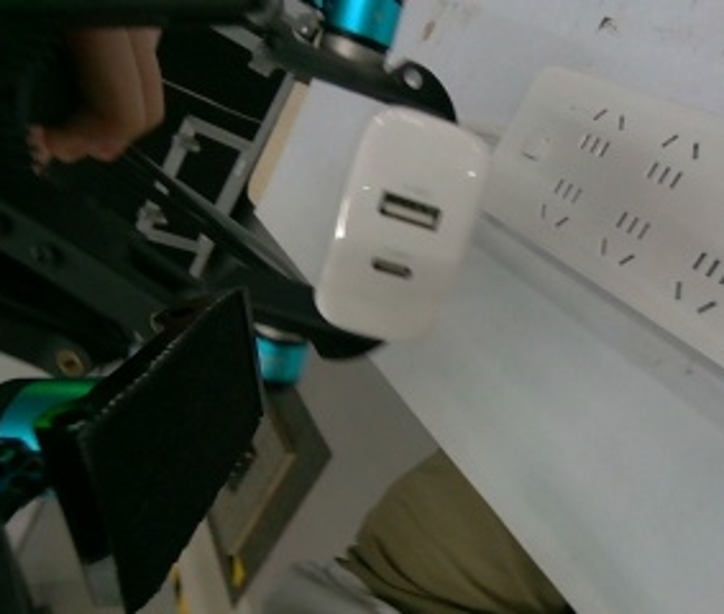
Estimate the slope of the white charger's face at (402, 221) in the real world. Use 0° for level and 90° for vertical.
57°.
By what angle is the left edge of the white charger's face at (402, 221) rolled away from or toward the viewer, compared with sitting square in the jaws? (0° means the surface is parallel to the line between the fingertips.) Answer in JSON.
{"direction": "toward", "degrees": 8}
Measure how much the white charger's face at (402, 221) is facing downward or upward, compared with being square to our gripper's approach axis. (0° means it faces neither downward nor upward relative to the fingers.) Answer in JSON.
{"direction": "none", "degrees": 0}
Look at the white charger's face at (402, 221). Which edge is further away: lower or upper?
Lower.
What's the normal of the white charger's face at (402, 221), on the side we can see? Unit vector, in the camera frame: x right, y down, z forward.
[-0.04, 0.30, -0.95]
